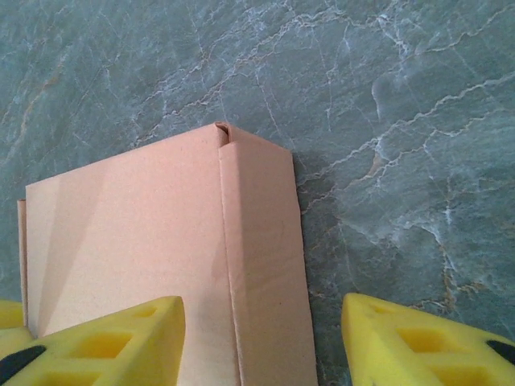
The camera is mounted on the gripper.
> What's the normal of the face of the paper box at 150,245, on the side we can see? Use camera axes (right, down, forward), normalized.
x=-0.54, y=-0.03, z=-0.84
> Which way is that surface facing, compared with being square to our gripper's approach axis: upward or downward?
Up
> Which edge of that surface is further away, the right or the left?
Left
